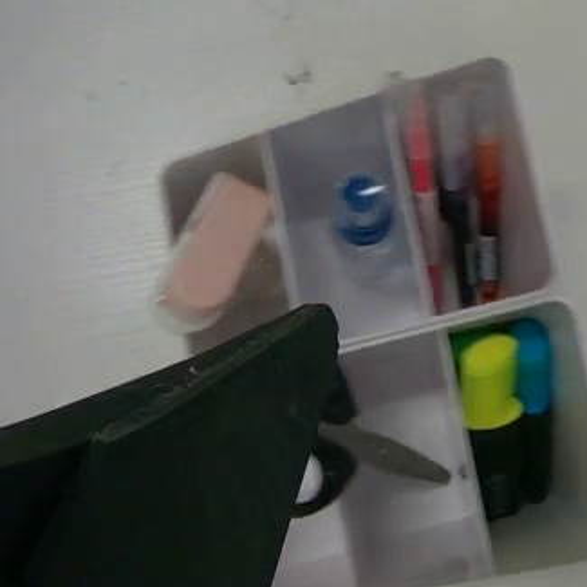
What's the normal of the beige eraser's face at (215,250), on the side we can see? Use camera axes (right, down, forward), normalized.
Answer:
[0.16, -0.42, -0.89]
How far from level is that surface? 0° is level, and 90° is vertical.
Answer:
25 deg
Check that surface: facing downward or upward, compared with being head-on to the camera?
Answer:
upward
